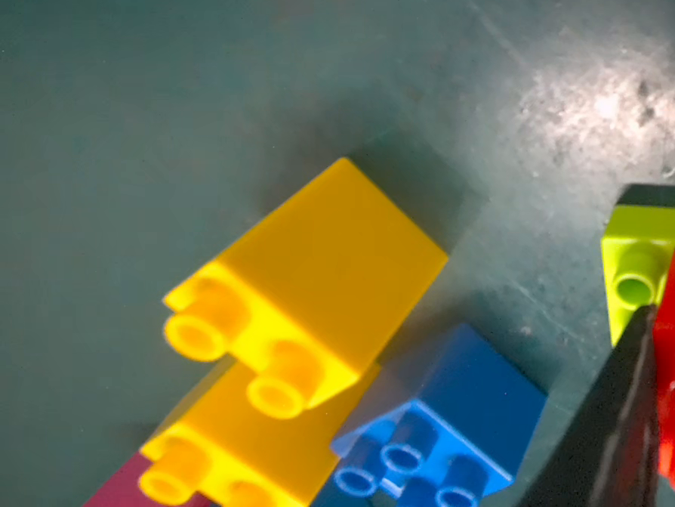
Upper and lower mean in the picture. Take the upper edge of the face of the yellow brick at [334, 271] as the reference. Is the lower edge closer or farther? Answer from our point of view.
Closer
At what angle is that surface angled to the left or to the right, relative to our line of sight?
Right by 25°
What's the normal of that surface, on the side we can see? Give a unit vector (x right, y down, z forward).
x=0.40, y=-0.33, z=-0.86
